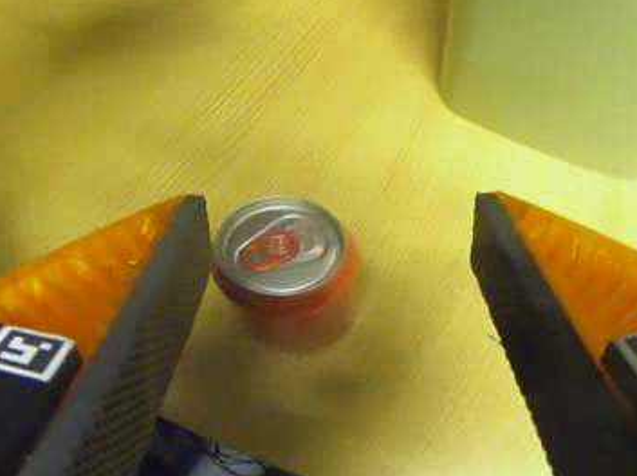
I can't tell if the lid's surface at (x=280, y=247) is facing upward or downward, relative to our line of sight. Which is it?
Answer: upward
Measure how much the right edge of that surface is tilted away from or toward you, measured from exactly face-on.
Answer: 6° toward me
